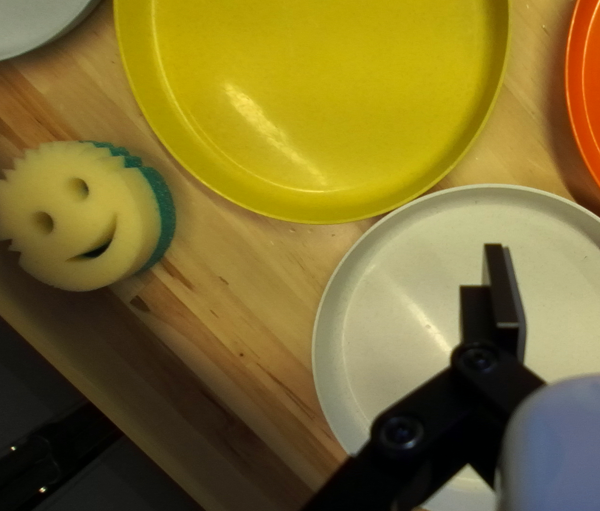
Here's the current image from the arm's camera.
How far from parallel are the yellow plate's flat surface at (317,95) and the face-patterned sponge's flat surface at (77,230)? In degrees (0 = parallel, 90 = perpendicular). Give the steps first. Normal (right, down, forward): x=-0.32, y=0.17, z=-0.93
Other normal: x=-0.31, y=0.18, z=-0.93
Result: 1°
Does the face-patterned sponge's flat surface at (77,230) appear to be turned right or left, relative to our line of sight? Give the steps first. Normal (right, down, forward): x=-0.31, y=0.18, z=-0.93
Result: left
